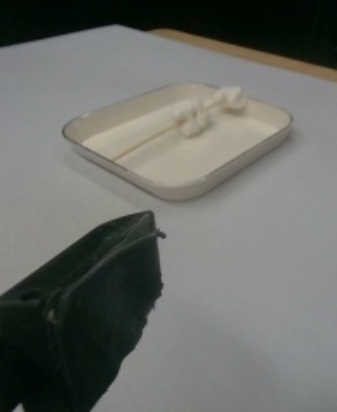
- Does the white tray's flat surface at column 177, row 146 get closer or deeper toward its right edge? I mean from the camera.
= Closer
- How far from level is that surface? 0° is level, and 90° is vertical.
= 0 degrees
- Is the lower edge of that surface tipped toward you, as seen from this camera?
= Yes
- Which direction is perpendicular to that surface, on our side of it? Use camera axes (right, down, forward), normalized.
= [-0.17, -0.78, -0.61]
